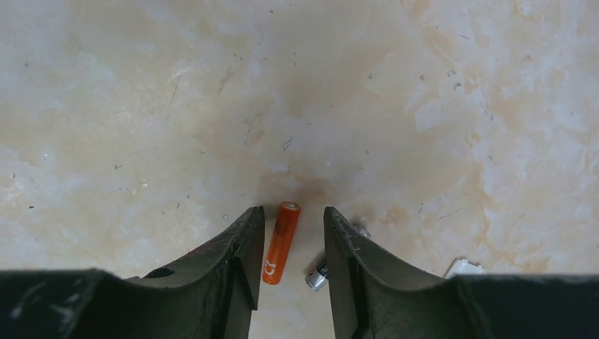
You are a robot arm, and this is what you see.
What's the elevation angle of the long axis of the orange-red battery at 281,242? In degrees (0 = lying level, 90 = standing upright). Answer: 3°
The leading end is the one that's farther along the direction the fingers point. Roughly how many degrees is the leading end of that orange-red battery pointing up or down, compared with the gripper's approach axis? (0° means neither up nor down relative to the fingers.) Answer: 53° up
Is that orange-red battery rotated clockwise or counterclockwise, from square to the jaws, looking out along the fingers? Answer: clockwise
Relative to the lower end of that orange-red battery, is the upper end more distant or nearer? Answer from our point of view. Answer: nearer
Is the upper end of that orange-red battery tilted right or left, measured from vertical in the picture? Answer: right
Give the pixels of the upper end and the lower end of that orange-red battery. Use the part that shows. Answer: 291,202 and 270,284
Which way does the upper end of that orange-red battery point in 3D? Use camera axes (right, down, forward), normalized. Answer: x=0.25, y=-0.95, z=-0.21
